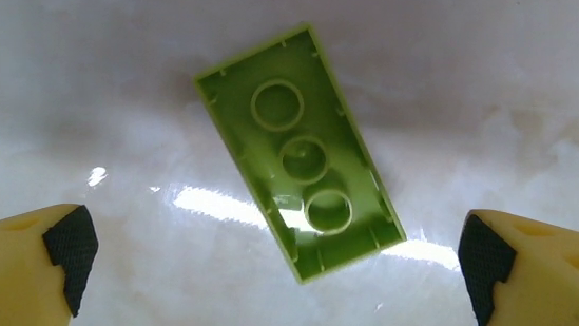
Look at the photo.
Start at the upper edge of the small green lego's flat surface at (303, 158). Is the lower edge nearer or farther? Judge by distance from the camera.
farther
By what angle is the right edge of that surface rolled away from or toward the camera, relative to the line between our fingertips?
0°
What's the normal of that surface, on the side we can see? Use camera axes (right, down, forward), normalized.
x=0.03, y=0.38, z=-0.92
